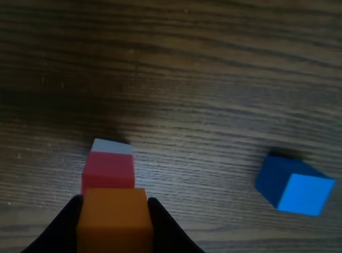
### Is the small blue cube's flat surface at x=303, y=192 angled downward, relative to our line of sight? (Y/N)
Y

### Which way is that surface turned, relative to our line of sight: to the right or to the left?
right

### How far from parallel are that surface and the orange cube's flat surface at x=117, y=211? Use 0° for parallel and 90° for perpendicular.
81 degrees

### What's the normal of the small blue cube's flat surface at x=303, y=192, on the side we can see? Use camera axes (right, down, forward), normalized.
(0.17, 0.26, -0.95)

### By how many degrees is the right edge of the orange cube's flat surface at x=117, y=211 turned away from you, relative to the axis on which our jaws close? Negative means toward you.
2

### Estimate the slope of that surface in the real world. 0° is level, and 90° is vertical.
82 degrees

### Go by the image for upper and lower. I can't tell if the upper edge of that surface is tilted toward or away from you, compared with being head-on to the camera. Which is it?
away

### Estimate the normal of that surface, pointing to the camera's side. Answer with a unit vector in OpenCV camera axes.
(0.13, -0.91, -0.38)

